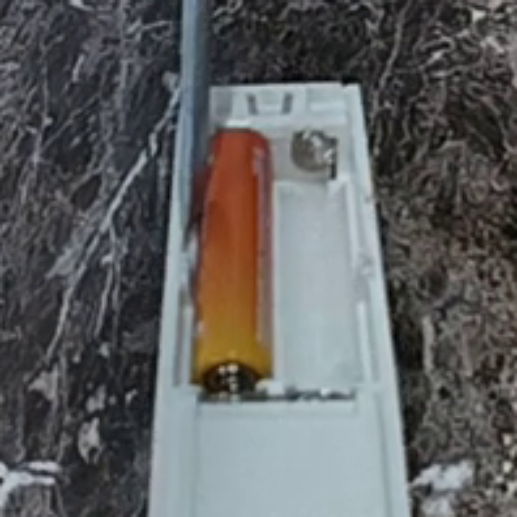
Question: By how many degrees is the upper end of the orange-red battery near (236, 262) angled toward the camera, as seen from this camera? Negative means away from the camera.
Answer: -41

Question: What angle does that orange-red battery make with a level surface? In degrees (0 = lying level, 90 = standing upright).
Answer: 9°

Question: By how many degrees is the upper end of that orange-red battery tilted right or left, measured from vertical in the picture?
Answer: 2° right

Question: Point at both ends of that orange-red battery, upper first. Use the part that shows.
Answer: (241, 131) and (232, 393)

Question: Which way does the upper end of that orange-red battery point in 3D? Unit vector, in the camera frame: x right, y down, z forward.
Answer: [0.01, -0.77, 0.64]

